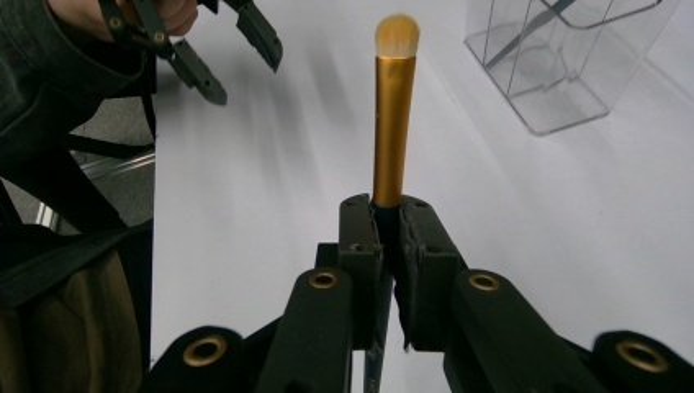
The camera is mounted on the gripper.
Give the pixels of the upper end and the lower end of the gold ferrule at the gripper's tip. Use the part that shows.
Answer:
<397, 58> and <387, 207>
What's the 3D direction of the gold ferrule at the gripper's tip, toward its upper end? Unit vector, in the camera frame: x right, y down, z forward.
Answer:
x=-0.01, y=-0.79, z=-0.61
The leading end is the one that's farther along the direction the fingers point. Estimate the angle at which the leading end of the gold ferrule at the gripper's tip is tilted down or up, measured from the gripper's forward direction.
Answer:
69° down.
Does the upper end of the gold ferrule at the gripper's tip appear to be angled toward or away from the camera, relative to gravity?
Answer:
Away.
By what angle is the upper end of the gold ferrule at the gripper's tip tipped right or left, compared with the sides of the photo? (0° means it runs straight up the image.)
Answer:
4° right.
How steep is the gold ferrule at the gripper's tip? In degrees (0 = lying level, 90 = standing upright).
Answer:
67°.
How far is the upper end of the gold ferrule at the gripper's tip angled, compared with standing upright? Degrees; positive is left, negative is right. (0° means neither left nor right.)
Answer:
-11
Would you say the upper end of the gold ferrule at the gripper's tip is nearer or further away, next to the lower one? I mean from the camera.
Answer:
Nearer.
